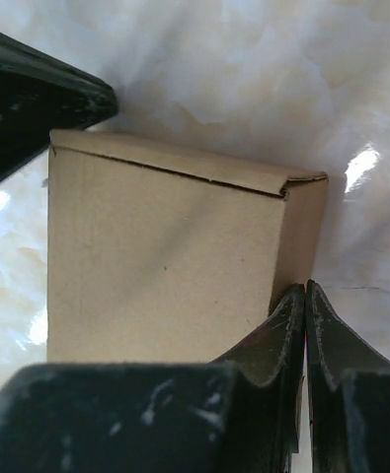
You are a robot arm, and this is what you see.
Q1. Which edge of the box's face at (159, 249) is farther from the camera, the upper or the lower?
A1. Lower.

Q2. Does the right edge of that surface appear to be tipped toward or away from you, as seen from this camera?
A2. Toward.

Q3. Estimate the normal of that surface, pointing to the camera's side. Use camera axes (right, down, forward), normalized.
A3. x=-0.56, y=0.22, z=-0.80

